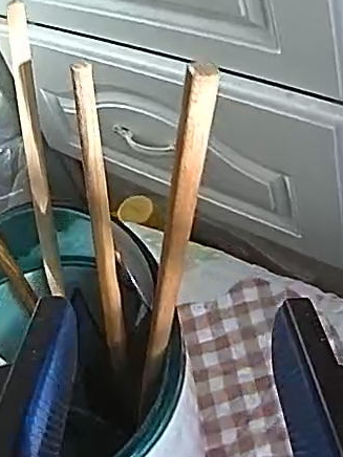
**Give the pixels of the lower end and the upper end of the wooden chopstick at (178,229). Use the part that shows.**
(149,394) and (205,65)

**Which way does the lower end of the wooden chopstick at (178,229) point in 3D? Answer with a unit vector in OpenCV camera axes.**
(-0.11, 0.69, 0.71)

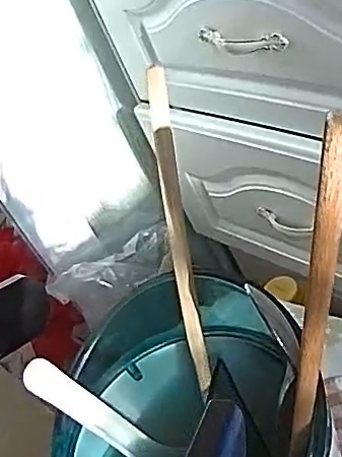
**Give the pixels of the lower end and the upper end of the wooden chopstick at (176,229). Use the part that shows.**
(205,393) and (154,64)

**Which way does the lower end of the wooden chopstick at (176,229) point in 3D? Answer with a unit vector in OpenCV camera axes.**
(0.15, 0.95, 0.26)

